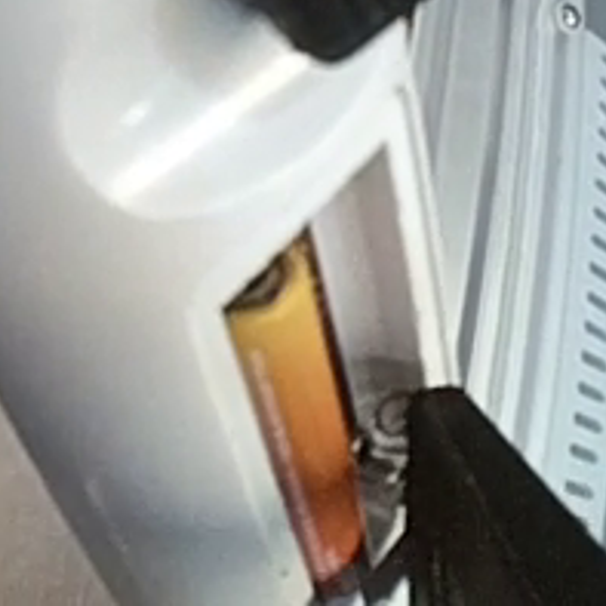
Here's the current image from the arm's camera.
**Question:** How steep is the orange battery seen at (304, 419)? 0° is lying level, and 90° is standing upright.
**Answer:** 27°

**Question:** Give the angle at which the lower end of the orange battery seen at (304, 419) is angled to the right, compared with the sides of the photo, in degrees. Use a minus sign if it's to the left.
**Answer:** 13

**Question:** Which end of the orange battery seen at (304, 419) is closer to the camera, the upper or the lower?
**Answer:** the upper end

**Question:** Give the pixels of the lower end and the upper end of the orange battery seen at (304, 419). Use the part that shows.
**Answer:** (345, 595) and (262, 244)

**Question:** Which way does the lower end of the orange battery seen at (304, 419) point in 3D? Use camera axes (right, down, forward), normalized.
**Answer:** [0.16, 0.73, 0.66]

